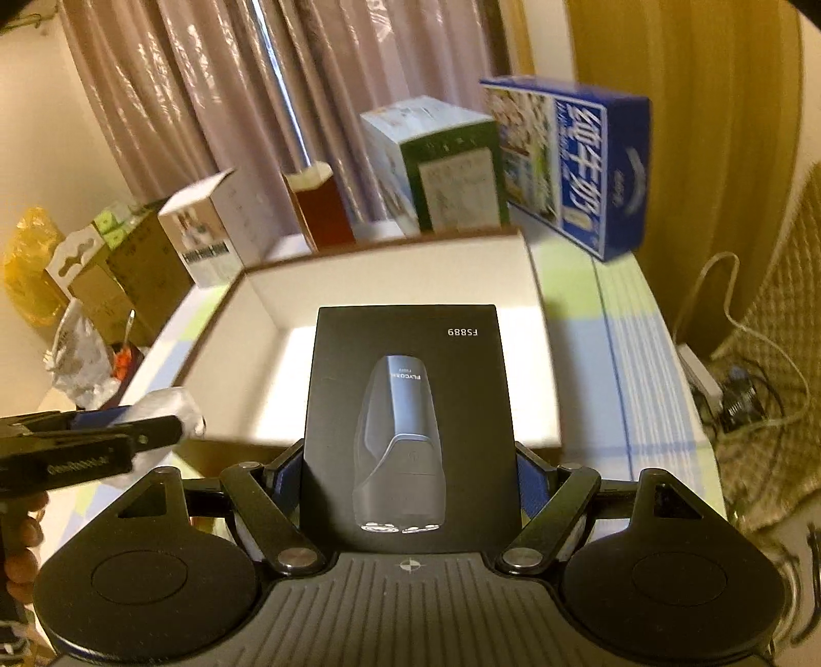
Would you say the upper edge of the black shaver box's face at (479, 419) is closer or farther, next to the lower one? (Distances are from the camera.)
farther

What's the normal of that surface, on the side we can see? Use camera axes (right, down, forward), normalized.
x=-0.01, y=-0.54, z=-0.84

